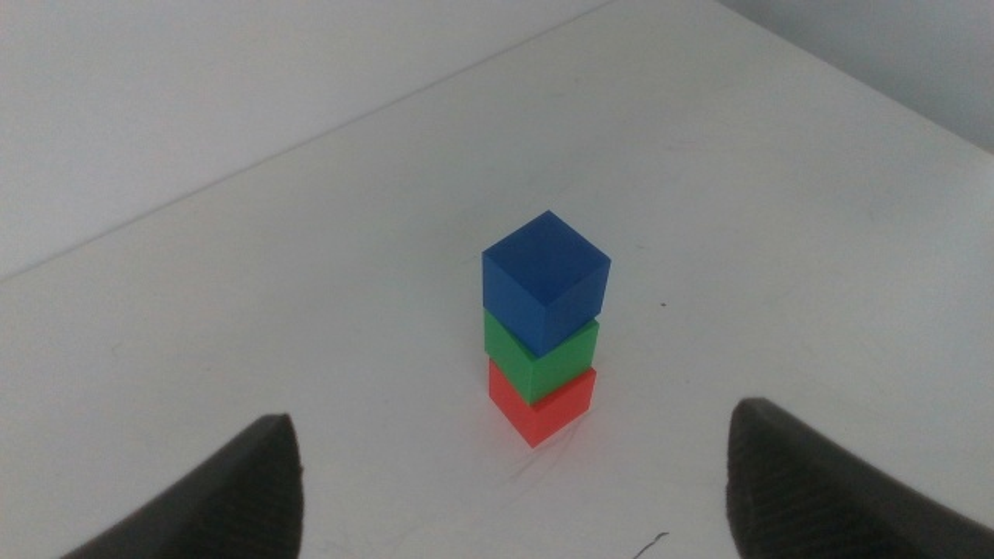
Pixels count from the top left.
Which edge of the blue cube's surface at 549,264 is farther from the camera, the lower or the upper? The upper edge.
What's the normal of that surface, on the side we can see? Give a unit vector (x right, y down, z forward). (-0.04, -0.59, -0.81)
